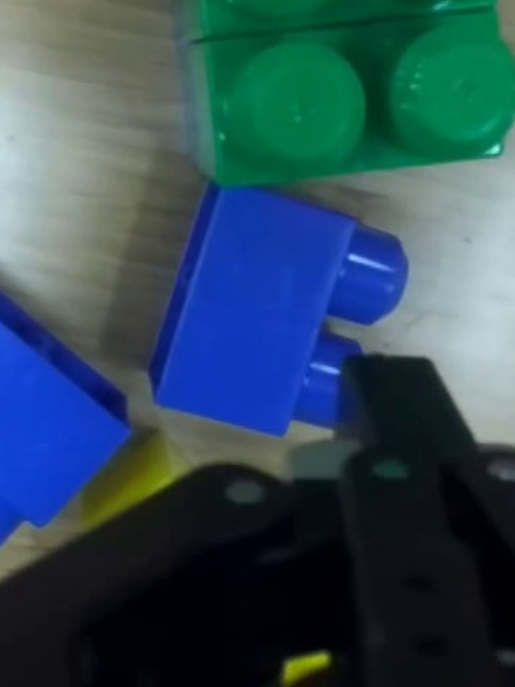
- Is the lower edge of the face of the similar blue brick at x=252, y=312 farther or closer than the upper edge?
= farther
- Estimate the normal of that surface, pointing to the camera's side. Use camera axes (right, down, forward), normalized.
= x=0.11, y=0.25, z=-0.96
